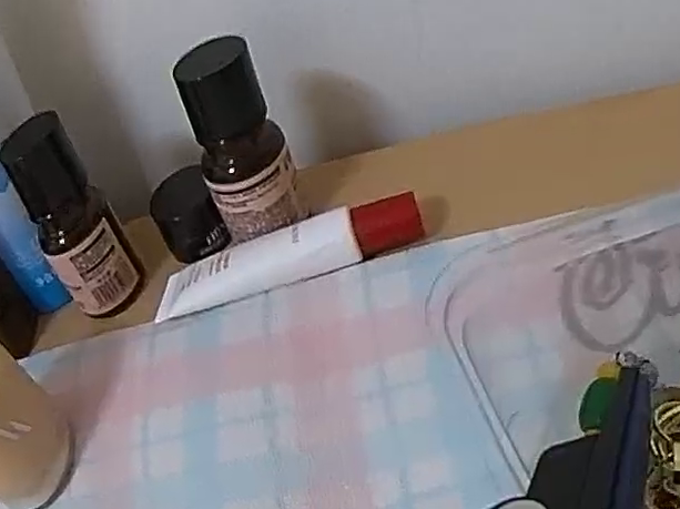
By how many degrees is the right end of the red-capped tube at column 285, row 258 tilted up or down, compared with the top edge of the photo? 18 deg up
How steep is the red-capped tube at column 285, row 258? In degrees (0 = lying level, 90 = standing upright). 3 deg
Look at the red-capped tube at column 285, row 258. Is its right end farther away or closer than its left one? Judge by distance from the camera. closer
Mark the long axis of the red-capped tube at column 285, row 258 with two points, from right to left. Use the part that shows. column 423, row 214 and column 151, row 304
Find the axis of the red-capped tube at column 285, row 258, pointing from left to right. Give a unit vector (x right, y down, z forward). (0.94, -0.29, -0.17)
